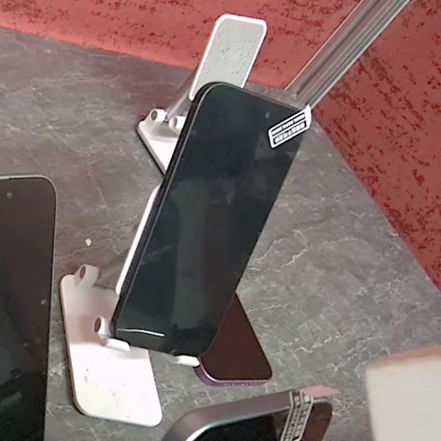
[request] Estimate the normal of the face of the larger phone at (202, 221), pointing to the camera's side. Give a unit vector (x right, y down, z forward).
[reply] [0.54, 0.26, -0.80]
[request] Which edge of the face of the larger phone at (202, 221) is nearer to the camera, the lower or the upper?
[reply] The upper edge.
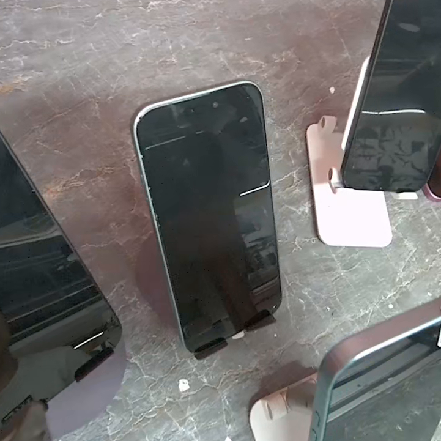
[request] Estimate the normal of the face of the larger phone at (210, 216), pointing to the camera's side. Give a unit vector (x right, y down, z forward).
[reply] [0.42, 0.39, -0.82]
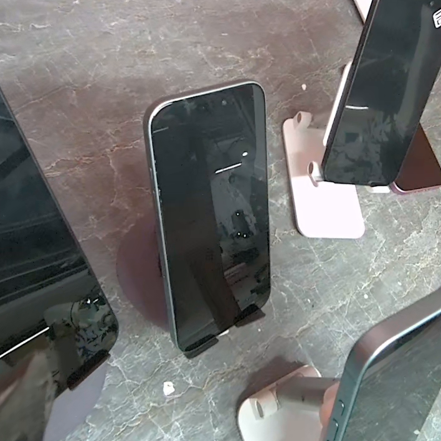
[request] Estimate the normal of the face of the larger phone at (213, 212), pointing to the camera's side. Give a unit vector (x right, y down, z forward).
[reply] [0.54, 0.41, -0.74]
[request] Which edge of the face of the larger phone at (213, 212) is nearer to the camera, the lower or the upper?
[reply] The upper edge.
